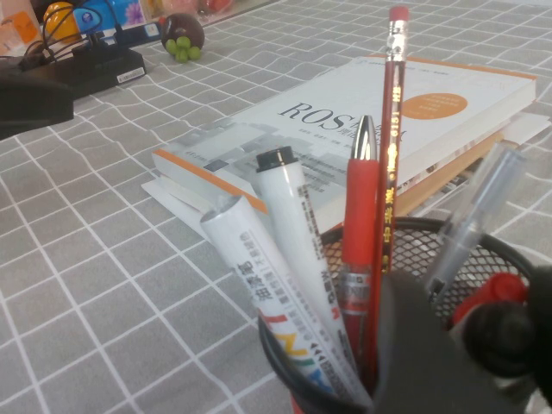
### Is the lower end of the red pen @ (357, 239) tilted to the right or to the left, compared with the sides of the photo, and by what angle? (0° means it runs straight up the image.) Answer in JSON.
{"direction": "left", "degrees": 4}

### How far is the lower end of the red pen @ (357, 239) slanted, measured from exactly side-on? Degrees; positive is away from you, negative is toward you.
6

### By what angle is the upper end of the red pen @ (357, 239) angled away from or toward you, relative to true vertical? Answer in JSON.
{"direction": "away", "degrees": 32}

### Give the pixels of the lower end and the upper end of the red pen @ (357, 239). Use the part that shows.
(349, 366) and (366, 115)

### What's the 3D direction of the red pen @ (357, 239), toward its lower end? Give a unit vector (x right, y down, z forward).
(-0.06, 1.00, 0.04)

